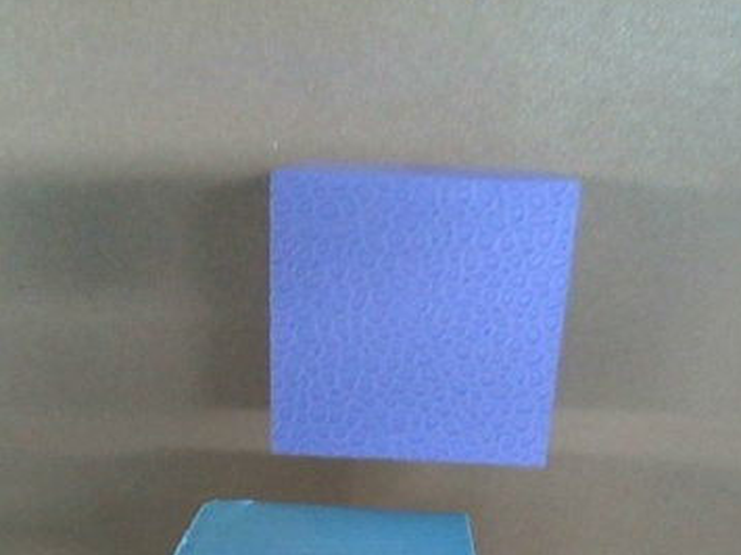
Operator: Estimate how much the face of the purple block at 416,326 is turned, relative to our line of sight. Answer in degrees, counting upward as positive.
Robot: -13
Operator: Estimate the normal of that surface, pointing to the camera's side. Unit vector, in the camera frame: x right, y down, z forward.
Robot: [-0.03, 0.16, -0.99]
